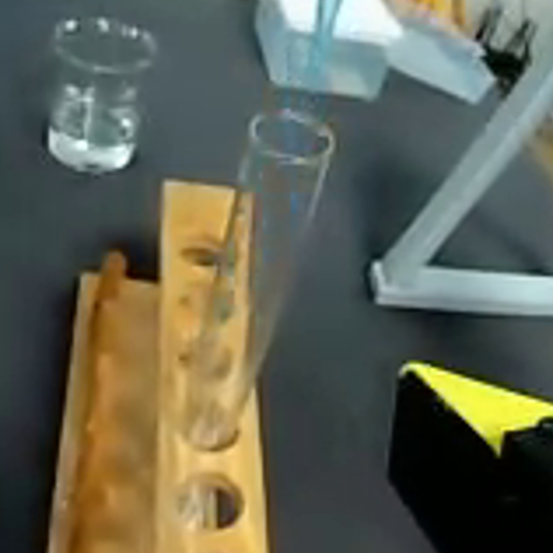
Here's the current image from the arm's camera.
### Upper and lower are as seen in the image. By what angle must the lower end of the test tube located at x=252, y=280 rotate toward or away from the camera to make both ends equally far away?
turn it toward the camera by 46 degrees

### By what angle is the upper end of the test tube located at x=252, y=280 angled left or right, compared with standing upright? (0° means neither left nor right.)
left by 2 degrees

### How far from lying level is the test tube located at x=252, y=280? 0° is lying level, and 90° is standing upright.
88 degrees

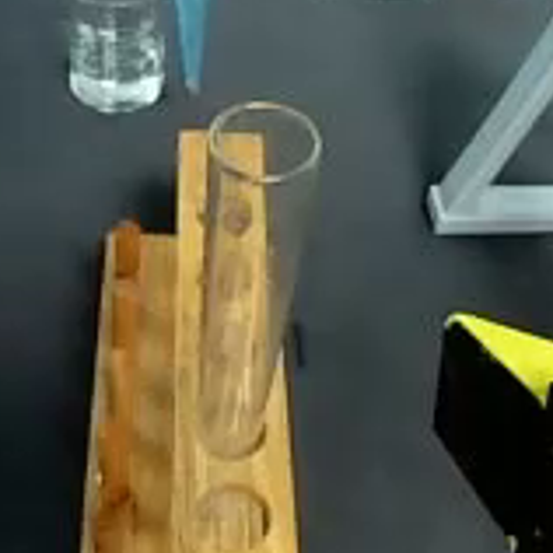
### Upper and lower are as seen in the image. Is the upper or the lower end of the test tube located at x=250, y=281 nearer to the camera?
upper

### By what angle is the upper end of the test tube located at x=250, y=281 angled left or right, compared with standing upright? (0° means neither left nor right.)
left by 3 degrees

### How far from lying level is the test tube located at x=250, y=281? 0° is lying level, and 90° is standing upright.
87 degrees

